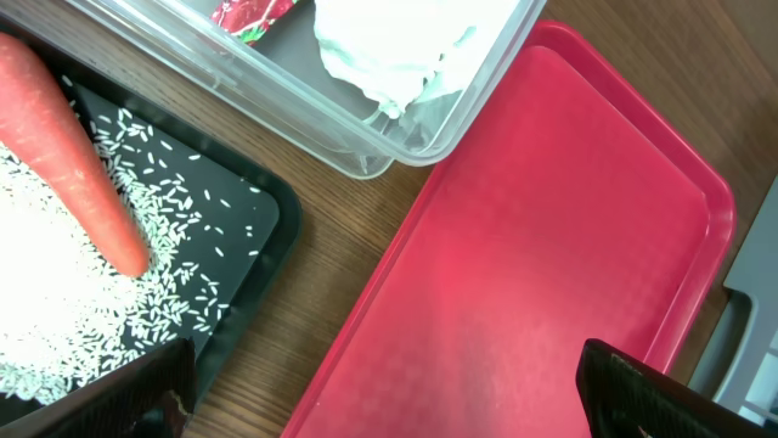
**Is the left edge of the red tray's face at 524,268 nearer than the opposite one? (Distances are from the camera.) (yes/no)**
Yes.

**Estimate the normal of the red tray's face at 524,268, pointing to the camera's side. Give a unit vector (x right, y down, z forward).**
[0.31, 0.07, -0.95]

